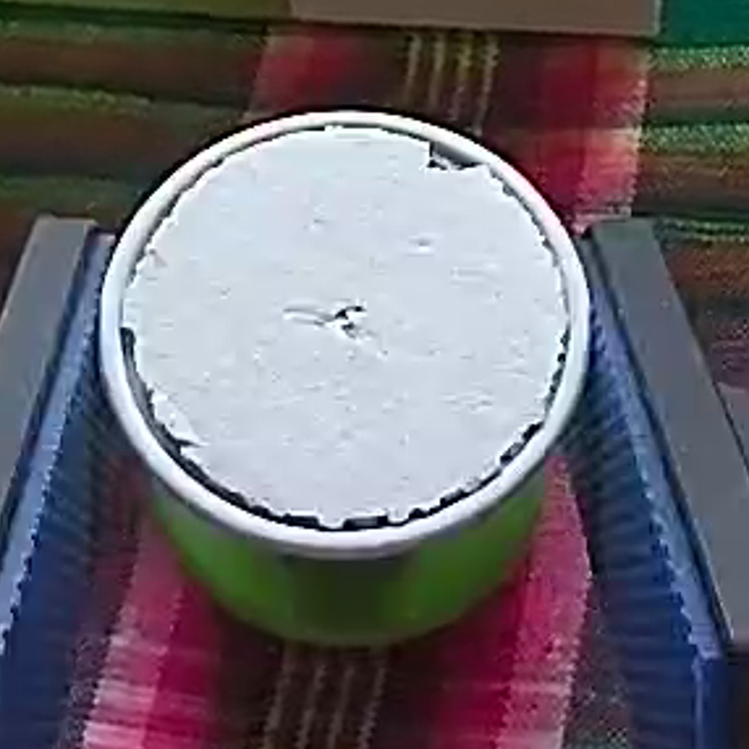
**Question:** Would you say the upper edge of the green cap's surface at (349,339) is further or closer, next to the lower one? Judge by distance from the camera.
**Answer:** Further.

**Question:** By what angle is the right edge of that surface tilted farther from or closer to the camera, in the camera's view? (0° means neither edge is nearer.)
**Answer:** Closer by 3 deg.

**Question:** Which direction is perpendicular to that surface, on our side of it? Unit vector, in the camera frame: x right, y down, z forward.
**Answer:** [-0.04, -0.36, -0.93]

